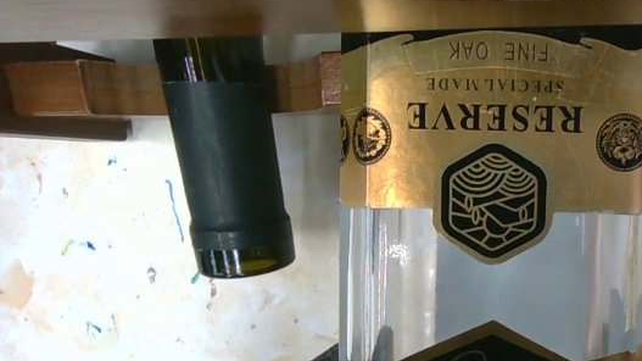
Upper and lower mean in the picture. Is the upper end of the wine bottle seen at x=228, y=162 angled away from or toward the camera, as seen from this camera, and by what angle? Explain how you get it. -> Ends: upper x=207, y=36; lower x=247, y=276
Axis, lower to upper (right, down, forward): (-0.10, -0.99, -0.09)
Result: 3 deg toward
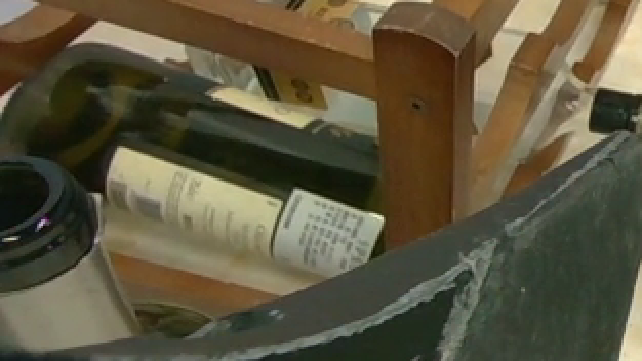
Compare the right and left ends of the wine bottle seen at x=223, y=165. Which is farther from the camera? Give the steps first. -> Ends: right x=388, y=234; left x=23, y=83
Axis, left to right (right, down, forward): (0.84, 0.44, -0.33)
Result: left
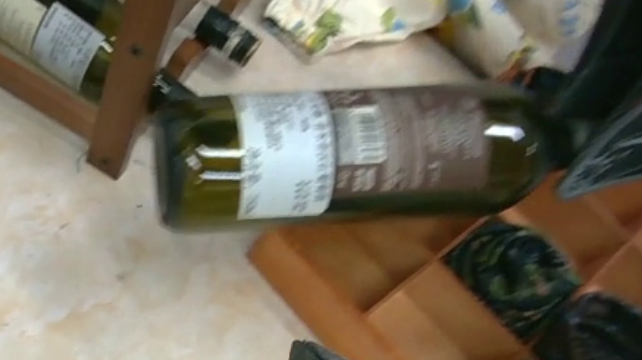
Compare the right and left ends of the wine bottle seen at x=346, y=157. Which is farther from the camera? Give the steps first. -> Ends: right x=578, y=142; left x=156, y=170
Axis, left to right (right, down, forward): (0.92, -0.05, 0.38)
Result: right
